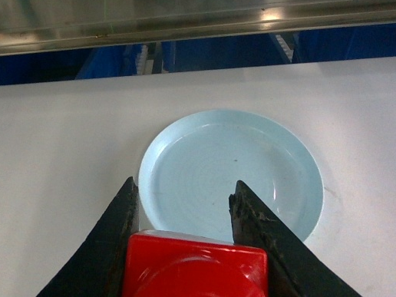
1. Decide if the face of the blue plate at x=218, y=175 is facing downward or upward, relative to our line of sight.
Up.
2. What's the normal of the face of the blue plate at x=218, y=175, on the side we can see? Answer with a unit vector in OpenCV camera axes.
[-0.01, -0.60, -0.80]
